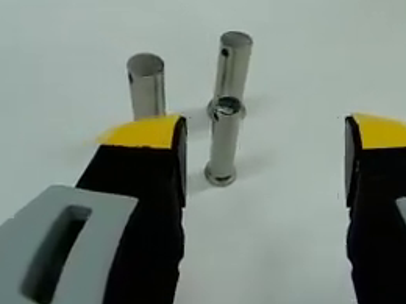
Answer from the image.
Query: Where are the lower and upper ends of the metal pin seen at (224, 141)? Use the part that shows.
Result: (218, 186) and (230, 96)
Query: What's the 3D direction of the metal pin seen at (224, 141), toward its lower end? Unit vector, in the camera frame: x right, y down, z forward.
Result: x=-0.05, y=0.61, z=0.79
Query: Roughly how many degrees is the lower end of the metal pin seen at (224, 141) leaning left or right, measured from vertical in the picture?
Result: left by 7 degrees
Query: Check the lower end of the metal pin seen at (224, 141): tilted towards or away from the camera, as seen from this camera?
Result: away from the camera
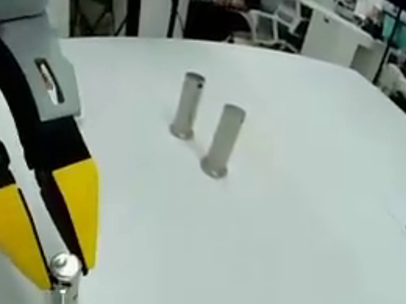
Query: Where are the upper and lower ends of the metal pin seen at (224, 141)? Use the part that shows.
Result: (237, 106) and (210, 175)
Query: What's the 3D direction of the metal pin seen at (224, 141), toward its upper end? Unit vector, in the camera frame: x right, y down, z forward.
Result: x=0.31, y=-0.79, z=-0.53
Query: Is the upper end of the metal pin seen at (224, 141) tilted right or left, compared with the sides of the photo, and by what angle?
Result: right by 21 degrees
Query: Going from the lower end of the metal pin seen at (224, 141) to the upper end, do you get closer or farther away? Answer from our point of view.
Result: closer
